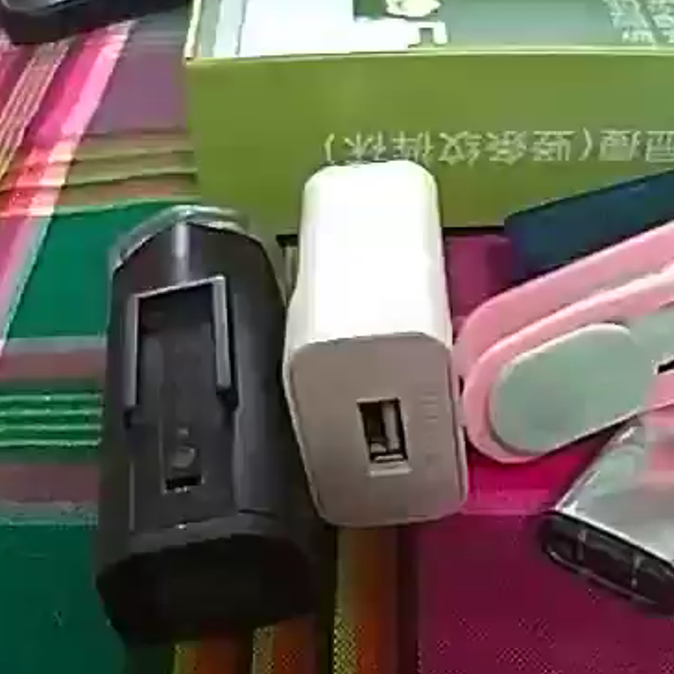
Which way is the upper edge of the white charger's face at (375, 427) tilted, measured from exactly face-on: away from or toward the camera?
toward
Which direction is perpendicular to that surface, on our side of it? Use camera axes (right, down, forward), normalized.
[0.05, 0.59, -0.81]
